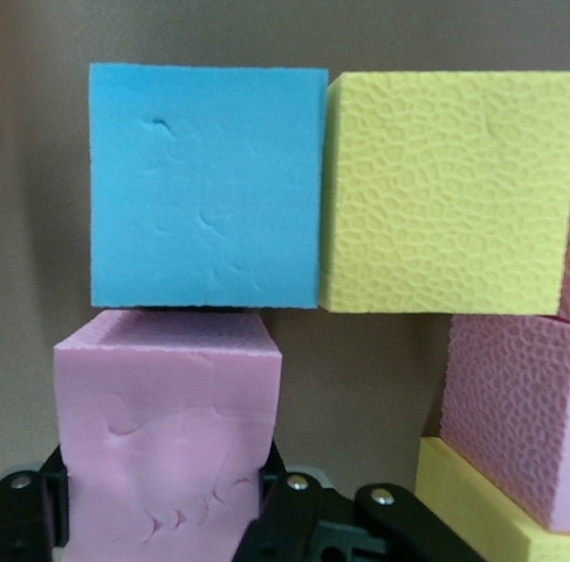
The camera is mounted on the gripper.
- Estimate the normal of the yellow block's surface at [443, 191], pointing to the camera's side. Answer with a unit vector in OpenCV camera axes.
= [0.18, 0.15, -0.97]
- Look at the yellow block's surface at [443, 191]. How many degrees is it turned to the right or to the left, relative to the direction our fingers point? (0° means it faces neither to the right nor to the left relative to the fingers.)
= 0°
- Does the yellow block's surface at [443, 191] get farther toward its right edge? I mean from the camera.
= yes
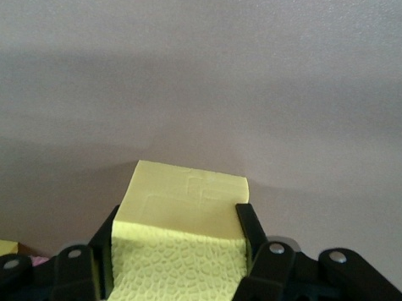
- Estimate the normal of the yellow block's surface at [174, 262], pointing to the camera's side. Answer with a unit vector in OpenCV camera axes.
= [-0.01, 0.21, -0.98]
